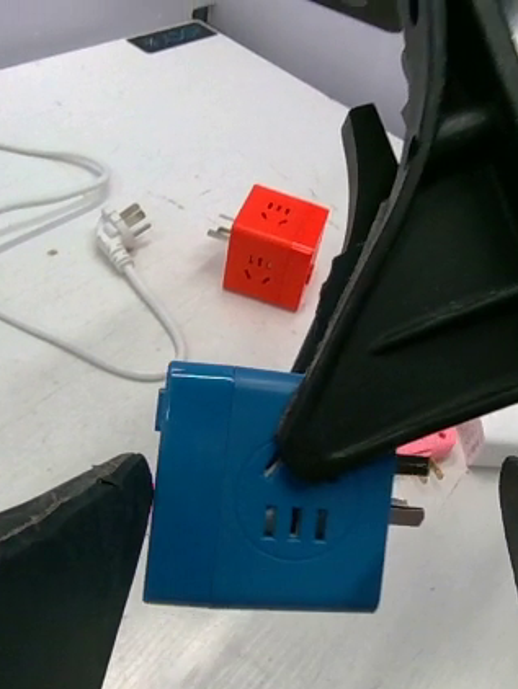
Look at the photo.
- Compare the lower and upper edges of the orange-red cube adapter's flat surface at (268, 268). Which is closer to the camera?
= the upper edge
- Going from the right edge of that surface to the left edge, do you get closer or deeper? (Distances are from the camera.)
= deeper
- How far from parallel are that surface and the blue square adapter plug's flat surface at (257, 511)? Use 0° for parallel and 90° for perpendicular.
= 52 degrees
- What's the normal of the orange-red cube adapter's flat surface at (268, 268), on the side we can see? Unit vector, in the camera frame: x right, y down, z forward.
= (-0.28, 0.67, -0.69)
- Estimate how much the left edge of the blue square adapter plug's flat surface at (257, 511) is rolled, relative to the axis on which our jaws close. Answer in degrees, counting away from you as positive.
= -10
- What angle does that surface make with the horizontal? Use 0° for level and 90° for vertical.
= 37 degrees
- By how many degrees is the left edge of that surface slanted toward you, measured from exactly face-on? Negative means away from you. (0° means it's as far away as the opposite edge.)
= 1
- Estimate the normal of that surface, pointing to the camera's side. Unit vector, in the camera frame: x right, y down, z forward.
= (0.03, -0.10, -0.99)
